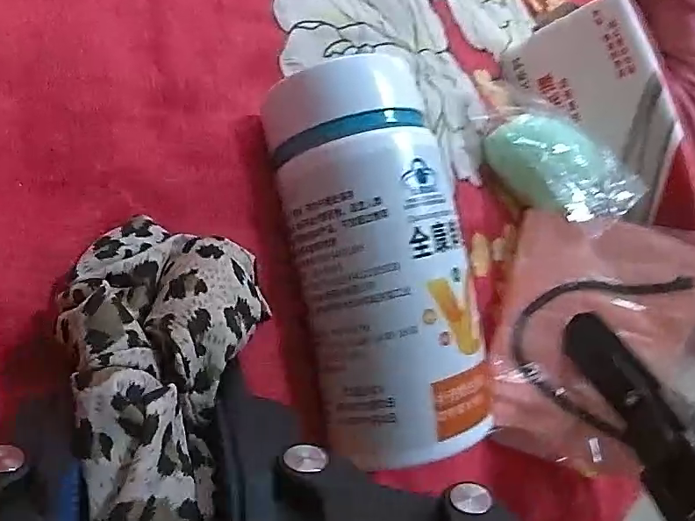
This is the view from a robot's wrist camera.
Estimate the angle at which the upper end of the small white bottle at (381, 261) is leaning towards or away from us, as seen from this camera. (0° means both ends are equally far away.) 1 degree away.
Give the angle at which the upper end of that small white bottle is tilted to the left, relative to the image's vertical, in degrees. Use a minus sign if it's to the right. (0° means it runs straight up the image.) 12
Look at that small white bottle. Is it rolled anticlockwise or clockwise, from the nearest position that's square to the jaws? Anticlockwise.
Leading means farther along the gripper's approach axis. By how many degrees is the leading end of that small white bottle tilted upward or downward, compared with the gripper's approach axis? 64 degrees up.
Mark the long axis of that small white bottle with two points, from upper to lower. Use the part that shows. (328, 60) and (413, 465)
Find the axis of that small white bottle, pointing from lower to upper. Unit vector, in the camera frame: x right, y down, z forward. [-0.21, -0.98, 0.04]
